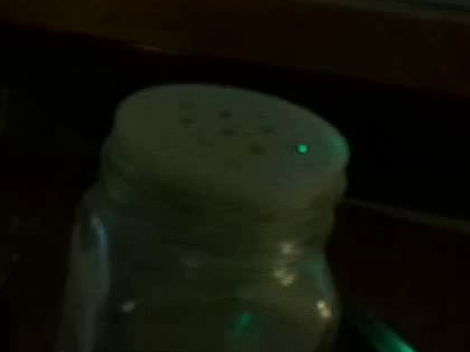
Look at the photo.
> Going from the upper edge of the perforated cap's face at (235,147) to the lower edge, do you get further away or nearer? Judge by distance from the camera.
Nearer
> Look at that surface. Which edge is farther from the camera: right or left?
The right edge
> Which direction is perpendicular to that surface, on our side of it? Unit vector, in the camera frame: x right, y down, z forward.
x=0.21, y=-0.85, z=-0.48
